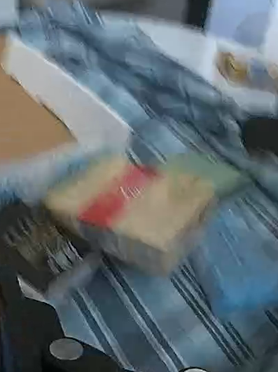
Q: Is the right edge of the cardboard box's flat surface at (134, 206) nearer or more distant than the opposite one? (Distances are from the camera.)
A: Nearer.
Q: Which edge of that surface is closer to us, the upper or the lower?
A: Lower.
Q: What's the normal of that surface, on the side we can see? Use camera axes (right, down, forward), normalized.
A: [-0.15, -0.81, -0.57]
